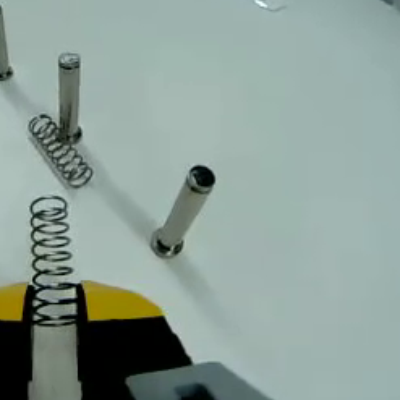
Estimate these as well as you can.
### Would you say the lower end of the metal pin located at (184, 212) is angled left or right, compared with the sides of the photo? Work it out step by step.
Ends: lower (159, 255); upper (207, 167)
Result: Left.

